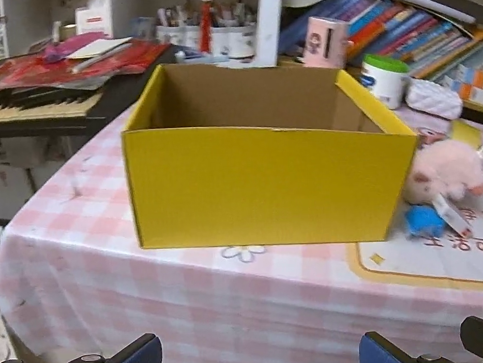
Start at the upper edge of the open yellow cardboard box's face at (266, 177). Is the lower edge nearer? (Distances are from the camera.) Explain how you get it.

Normal (right, down, forward): [0.08, 0.54, -0.84]
Result: no

